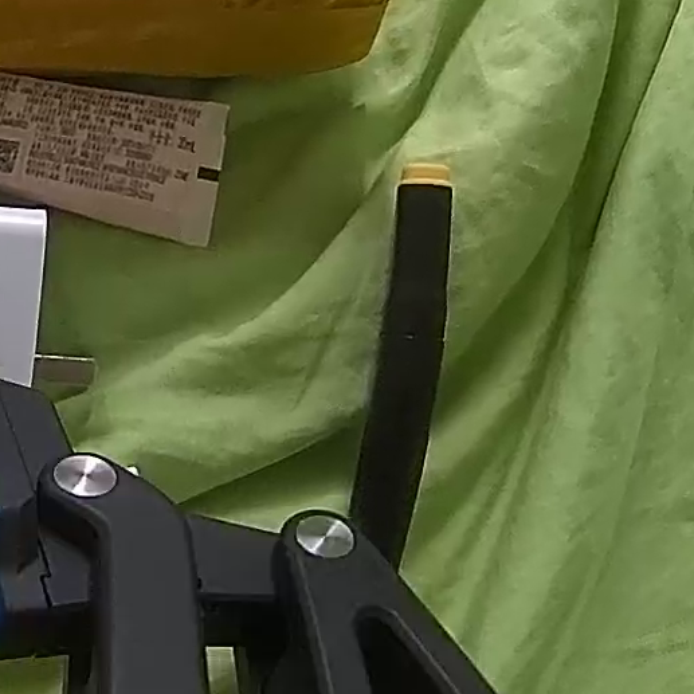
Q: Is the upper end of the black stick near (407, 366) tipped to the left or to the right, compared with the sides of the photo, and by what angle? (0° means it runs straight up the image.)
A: Right by 8 degrees.
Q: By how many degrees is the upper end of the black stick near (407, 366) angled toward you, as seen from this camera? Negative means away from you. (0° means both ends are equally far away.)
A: -3
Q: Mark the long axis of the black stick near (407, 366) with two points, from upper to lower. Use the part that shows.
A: (424, 164) and (366, 565)
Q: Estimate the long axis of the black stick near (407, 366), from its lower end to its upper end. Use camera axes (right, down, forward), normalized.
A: x=0.11, y=-0.99, z=0.06
